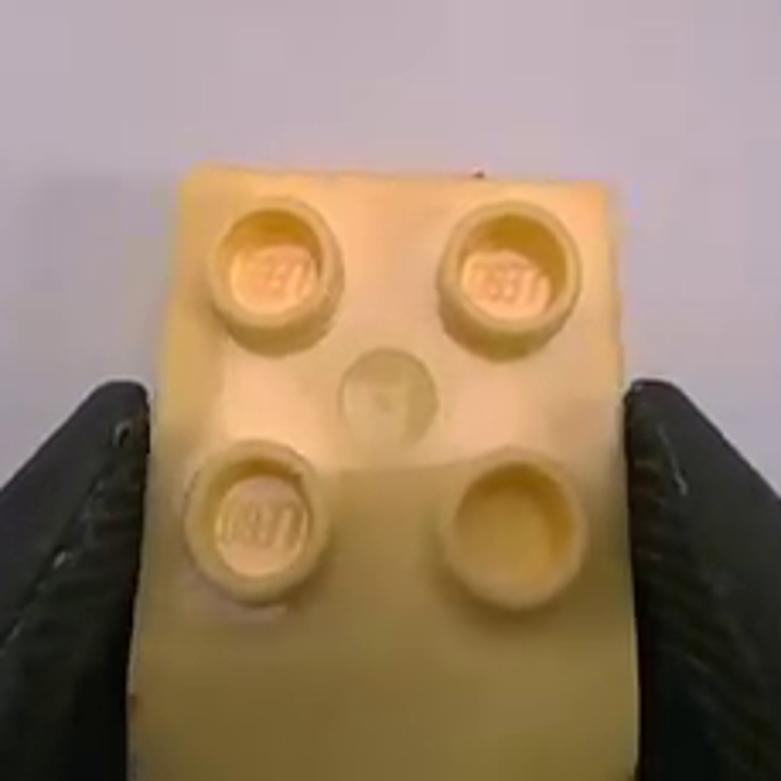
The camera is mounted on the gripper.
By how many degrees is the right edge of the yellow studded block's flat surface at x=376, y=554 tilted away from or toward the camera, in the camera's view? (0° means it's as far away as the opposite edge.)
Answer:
Toward by 1°.
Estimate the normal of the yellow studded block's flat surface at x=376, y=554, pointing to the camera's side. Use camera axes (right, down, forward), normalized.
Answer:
x=0.00, y=-0.08, z=-1.00
